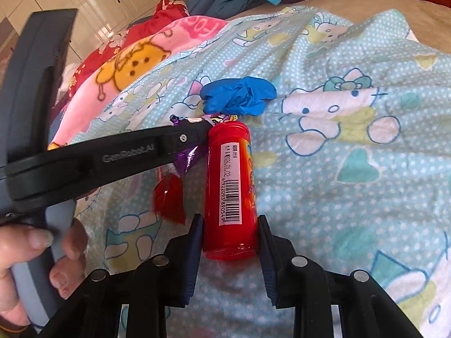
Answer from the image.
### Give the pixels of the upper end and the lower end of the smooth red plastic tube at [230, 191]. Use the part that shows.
[232, 121] and [228, 260]

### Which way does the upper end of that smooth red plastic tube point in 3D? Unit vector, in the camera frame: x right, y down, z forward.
(0.04, -0.83, 0.56)

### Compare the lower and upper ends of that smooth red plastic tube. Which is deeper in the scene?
The upper end.

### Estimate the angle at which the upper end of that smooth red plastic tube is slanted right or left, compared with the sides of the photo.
2 degrees right.

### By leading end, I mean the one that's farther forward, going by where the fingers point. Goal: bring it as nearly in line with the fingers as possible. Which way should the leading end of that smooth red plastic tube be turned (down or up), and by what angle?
Turn it 42 degrees down.

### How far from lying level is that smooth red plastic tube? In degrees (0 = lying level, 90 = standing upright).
5 degrees.

